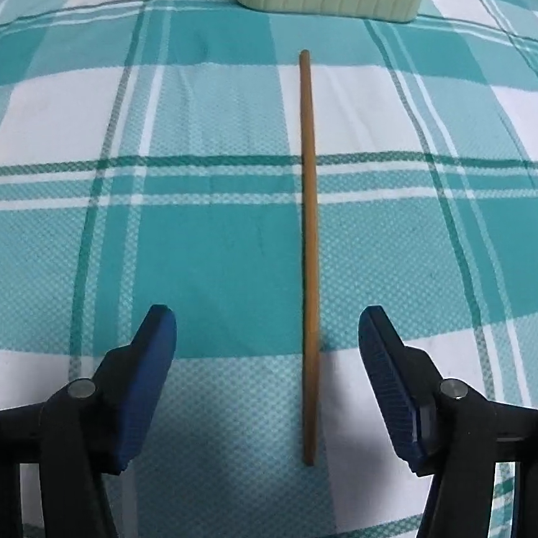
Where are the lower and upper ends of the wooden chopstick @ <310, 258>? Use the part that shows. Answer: <308, 465> and <303, 50>
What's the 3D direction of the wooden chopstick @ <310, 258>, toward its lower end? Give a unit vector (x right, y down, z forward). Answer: [-0.04, 0.92, -0.39]
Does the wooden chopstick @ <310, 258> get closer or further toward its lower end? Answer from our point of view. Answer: closer
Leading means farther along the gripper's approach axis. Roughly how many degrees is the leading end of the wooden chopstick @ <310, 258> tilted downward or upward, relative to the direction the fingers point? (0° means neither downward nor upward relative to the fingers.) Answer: 44° up
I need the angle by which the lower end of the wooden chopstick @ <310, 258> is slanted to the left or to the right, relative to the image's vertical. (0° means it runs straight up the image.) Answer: 1° right
